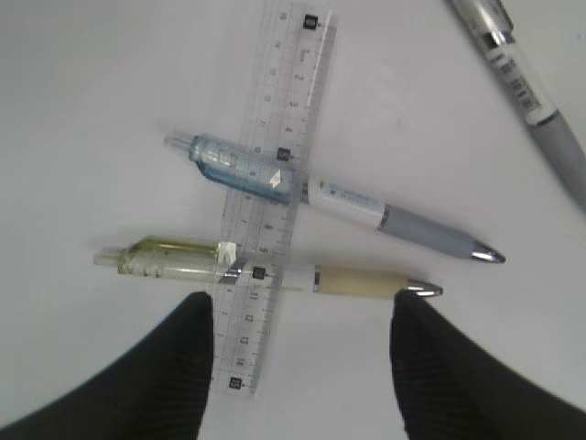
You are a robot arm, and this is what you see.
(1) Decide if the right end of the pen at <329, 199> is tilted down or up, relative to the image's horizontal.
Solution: down
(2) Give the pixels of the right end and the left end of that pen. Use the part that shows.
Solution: <504, 259> and <164, 142>
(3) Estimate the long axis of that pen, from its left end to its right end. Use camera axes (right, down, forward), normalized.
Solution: [0.95, 0.33, 0.02]
